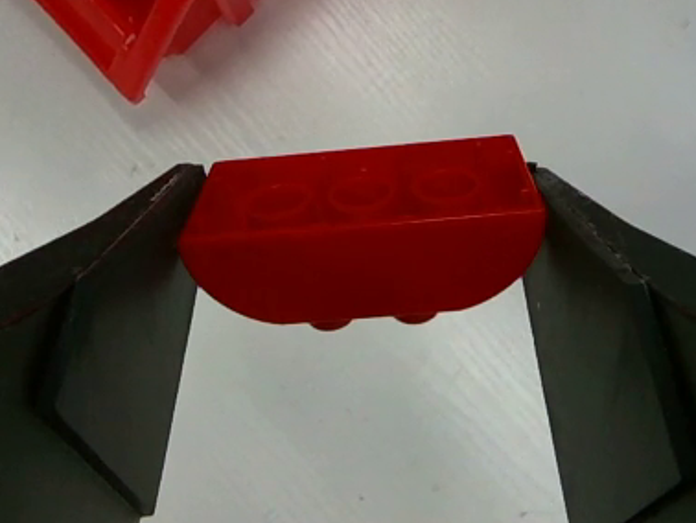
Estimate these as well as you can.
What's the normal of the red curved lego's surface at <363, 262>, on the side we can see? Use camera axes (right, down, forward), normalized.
[-0.02, 0.65, -0.76]

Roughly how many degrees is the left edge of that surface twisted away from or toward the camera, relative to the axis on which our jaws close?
1 degree toward.

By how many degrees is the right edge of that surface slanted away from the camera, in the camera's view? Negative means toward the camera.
0

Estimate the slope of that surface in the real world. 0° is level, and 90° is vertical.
37 degrees.

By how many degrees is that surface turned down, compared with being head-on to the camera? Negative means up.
41

